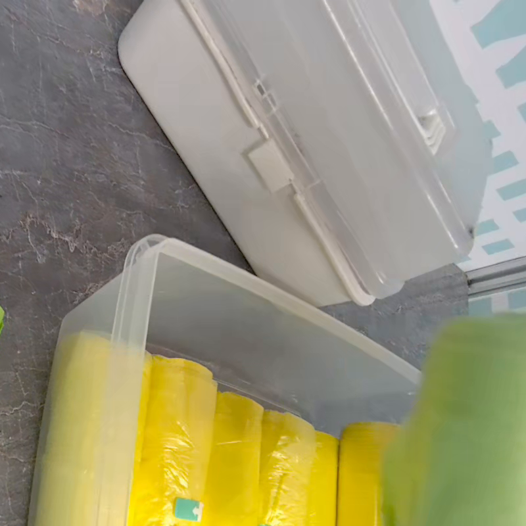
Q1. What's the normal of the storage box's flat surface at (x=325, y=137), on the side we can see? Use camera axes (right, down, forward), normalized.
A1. x=-0.14, y=0.49, z=-0.86

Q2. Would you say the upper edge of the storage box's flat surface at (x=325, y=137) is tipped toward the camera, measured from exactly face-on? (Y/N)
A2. Y

